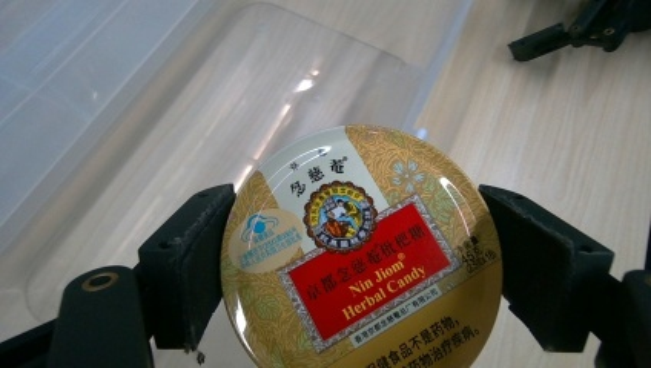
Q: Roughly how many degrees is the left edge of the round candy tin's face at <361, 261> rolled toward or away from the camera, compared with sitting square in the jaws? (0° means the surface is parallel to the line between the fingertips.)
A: 2° toward the camera
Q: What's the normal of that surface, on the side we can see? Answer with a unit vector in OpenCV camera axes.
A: [0.03, -0.14, -0.99]
